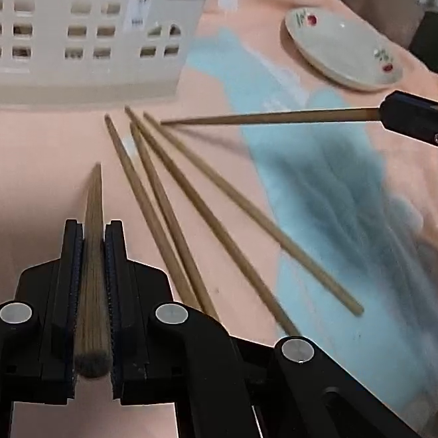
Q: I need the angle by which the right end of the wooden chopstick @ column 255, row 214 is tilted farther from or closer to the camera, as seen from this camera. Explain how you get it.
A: Ends: right column 361, row 314; left column 145, row 115
Axis, left to right (right, down, forward): (0.72, 0.68, -0.16)
Result: 6° closer to the camera
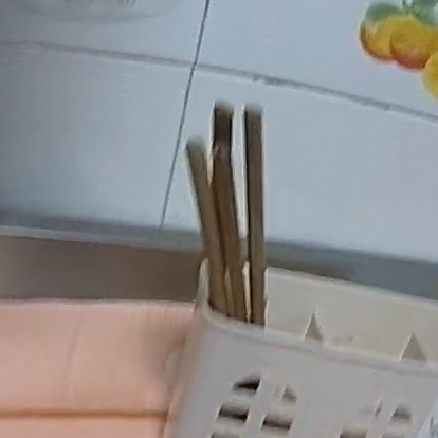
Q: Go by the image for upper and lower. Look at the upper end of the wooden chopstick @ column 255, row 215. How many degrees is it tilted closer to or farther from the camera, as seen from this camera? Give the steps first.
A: Ends: upper column 251, row 106; lower column 257, row 325
Axis, lower to upper (right, down, forward): (-0.05, -0.80, -0.60)
Result: 38° closer to the camera
